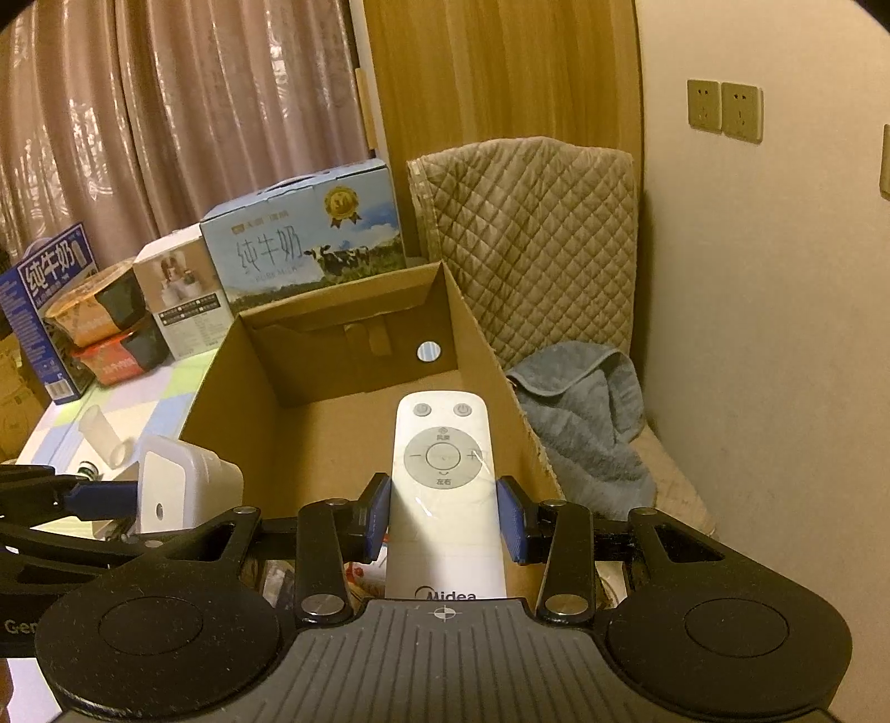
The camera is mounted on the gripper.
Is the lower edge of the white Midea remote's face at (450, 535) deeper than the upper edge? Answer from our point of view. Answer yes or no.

No

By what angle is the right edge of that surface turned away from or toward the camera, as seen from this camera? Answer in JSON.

{"direction": "toward", "degrees": 1}

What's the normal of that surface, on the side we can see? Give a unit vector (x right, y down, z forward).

x=-0.03, y=-0.69, z=-0.73

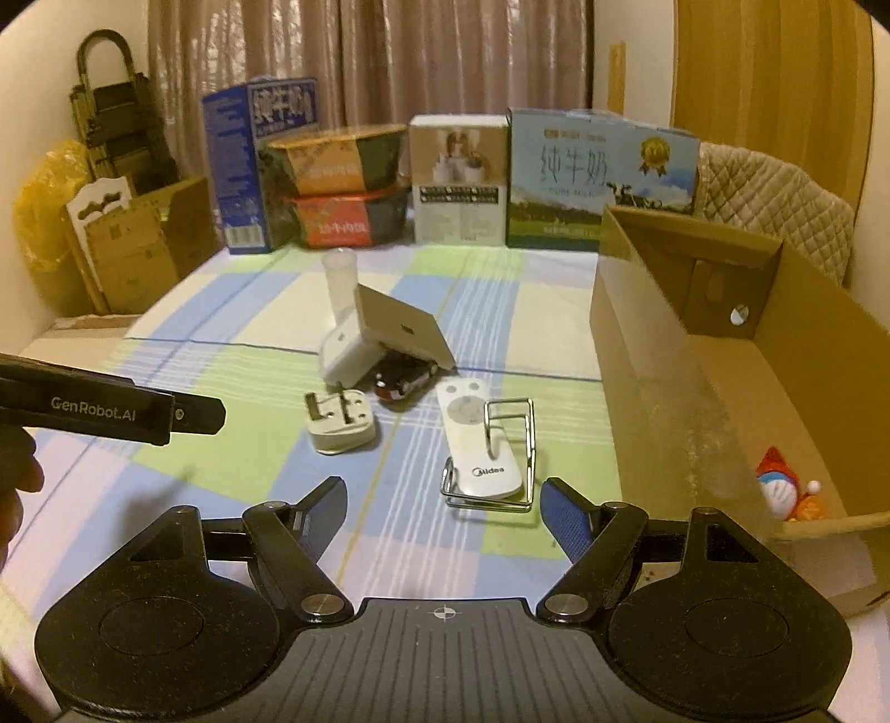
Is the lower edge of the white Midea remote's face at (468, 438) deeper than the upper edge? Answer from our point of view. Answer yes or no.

No

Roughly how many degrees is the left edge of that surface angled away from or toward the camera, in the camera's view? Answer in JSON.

{"direction": "away", "degrees": 1}

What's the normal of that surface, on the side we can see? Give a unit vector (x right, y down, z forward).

x=-0.05, y=-0.81, z=-0.59

